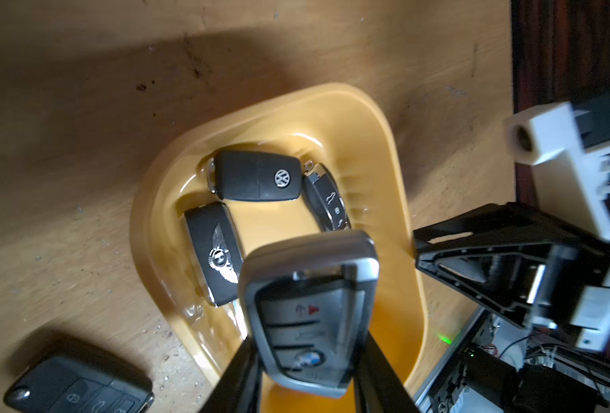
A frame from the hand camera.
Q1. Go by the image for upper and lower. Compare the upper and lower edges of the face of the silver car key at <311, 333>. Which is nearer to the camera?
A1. Upper.

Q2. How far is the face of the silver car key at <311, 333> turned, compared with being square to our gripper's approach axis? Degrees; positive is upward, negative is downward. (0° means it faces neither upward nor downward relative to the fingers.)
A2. -1

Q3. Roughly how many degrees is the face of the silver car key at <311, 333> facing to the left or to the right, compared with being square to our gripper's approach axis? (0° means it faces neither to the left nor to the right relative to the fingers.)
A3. 0°.

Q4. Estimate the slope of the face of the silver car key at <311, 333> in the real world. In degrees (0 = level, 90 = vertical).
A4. 37°.

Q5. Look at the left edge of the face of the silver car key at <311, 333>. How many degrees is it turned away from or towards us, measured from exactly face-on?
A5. 2° towards.

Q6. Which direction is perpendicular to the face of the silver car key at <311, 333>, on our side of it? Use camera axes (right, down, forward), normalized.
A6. (0.01, 0.45, -0.89)

